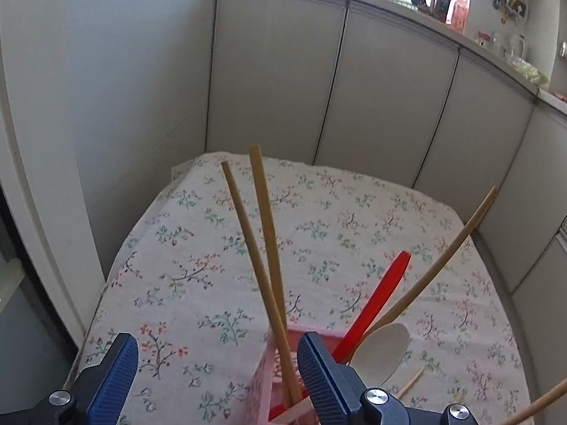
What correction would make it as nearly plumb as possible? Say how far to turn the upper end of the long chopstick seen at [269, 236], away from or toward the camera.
Turn it 30 degrees toward the camera
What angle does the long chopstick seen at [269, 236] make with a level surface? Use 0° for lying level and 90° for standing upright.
52 degrees
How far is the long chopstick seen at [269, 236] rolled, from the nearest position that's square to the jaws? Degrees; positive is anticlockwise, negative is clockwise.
12
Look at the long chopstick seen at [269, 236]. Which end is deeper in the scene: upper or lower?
Lower
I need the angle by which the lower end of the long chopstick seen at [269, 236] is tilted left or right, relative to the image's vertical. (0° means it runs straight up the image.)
9 degrees right
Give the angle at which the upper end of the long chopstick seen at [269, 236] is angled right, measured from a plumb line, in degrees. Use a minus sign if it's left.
-28
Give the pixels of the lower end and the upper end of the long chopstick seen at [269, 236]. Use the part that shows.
[283, 329] and [252, 144]
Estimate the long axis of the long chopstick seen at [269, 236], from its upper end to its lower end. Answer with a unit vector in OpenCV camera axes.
x=0.16, y=0.98, z=0.10
